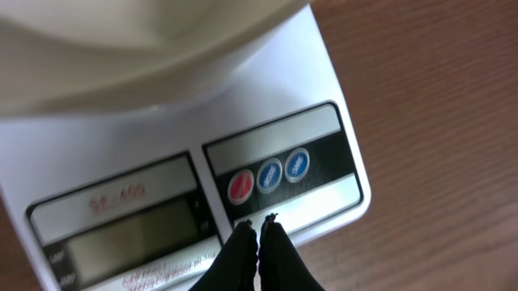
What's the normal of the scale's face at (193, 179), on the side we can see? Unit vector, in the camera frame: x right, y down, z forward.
x=0.19, y=0.01, z=-0.98
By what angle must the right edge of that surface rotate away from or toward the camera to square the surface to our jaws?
turn it toward the camera by 11 degrees
